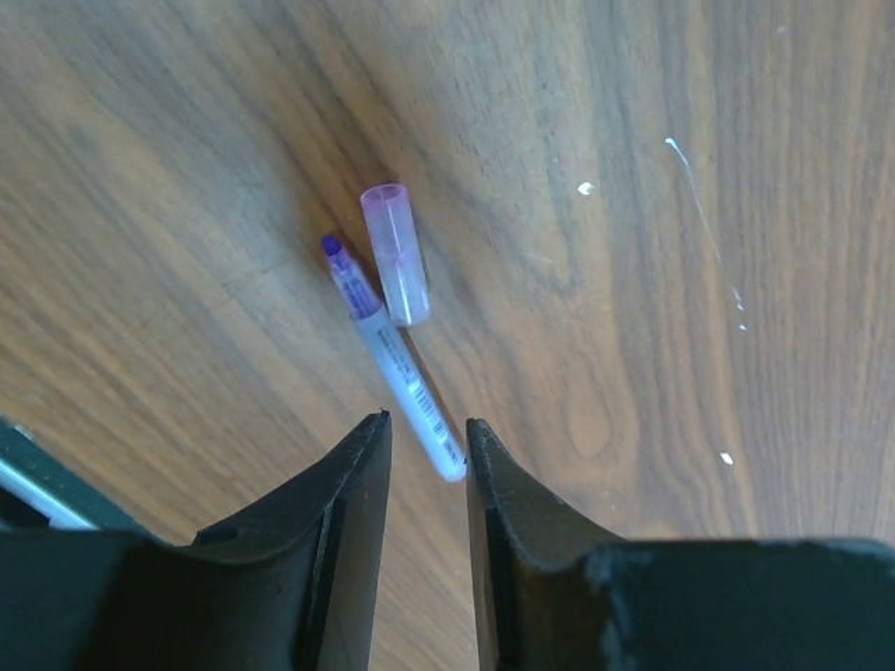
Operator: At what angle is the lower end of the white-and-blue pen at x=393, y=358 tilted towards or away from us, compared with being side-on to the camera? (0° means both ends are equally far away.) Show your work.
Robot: Ends: lower x=458, y=480; upper x=328, y=235
Axis, upper to lower (right, down, forward): [0.33, 0.76, 0.56]
Result: Away from us by 36 deg.
